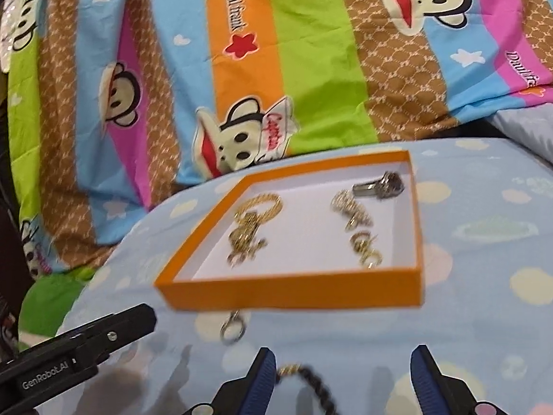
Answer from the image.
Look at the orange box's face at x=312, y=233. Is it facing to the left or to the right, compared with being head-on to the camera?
Left
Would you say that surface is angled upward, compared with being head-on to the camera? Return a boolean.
True
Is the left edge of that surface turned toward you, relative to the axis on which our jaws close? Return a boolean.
False
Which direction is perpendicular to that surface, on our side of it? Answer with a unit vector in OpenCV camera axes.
(-0.33, -0.84, -0.42)
